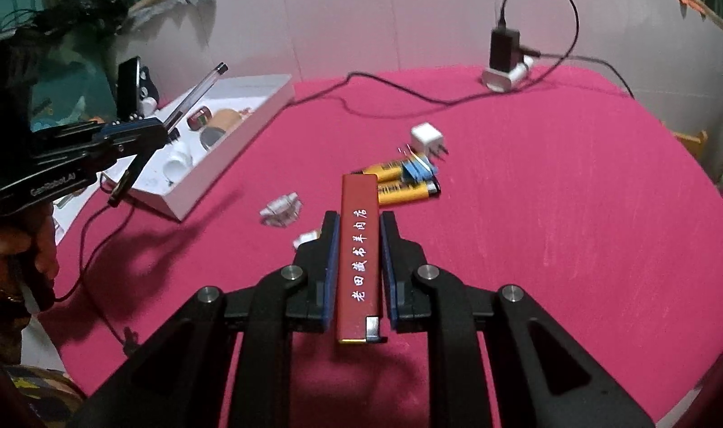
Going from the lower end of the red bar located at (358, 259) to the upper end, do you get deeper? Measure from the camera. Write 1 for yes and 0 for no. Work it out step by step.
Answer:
Ends: upper (360, 174); lower (356, 343)
Axis, lower to upper (right, down, forward): x=0.01, y=-0.82, z=0.58
Result: 1
